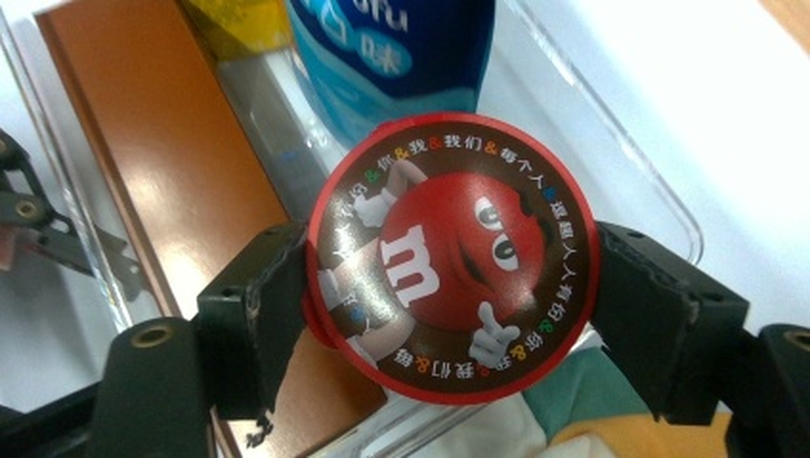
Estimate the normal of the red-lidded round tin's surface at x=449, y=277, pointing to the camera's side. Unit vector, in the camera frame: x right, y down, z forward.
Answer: x=0.00, y=-0.12, z=-0.99
